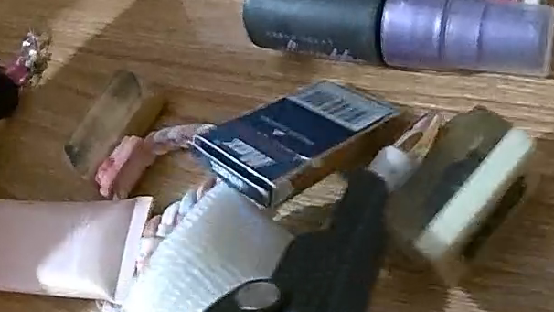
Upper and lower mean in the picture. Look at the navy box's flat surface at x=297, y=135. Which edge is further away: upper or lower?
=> Upper
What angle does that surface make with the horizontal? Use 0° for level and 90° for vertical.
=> 32°
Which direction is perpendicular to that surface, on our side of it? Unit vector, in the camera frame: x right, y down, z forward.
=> (-0.06, -0.83, -0.56)
